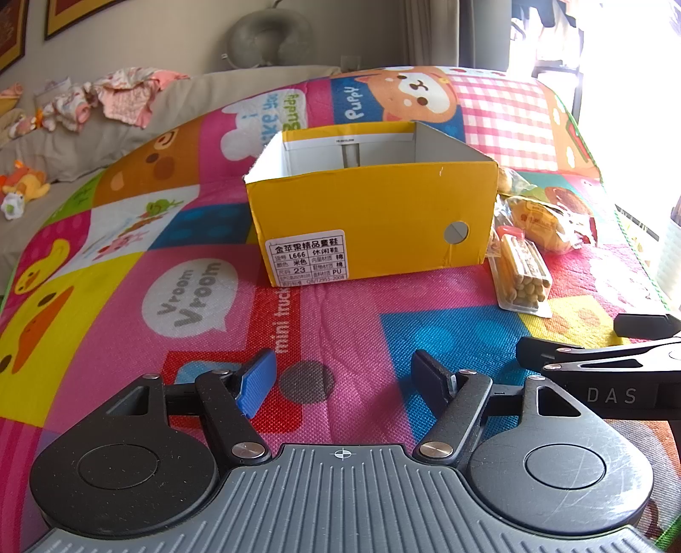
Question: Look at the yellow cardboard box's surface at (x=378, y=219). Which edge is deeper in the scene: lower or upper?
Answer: lower

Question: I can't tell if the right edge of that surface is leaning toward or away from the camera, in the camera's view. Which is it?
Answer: away

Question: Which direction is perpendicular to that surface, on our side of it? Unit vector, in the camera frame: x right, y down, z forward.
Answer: [0.09, 0.59, -0.80]

